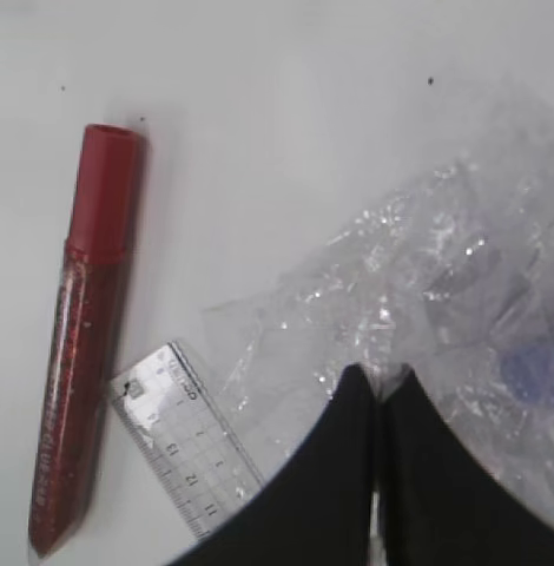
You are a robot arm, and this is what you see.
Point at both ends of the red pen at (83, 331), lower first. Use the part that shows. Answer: (53, 558) and (112, 126)
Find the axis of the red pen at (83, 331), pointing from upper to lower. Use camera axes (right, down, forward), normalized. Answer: x=-0.21, y=0.90, z=0.37
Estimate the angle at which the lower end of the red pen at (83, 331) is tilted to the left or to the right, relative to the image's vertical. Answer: 8 degrees left.
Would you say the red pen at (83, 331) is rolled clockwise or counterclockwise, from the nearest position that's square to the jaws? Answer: CW.
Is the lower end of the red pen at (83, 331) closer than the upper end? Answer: No.
